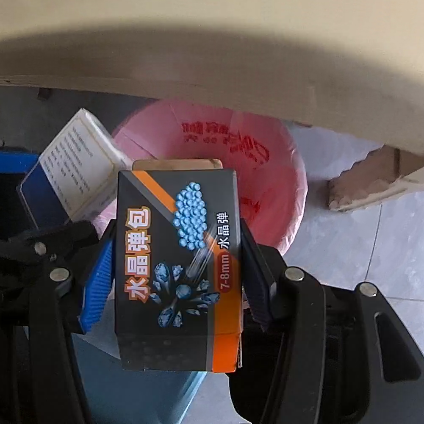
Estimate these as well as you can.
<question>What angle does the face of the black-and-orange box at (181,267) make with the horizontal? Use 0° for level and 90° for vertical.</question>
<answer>11°</answer>
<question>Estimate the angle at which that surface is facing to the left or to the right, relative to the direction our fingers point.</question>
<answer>3° to the left</answer>
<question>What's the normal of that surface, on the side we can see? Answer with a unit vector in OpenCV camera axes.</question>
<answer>[0.09, -0.19, -0.98]</answer>
